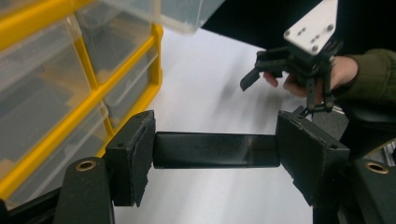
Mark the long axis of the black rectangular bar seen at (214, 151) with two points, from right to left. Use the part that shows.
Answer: (277, 151) and (153, 150)
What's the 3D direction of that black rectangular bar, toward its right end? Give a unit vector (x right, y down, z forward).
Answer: (1.00, 0.01, 0.02)
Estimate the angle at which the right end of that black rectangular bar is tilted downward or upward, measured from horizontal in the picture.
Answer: 0 degrees
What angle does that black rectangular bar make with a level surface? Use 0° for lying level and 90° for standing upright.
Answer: 7 degrees
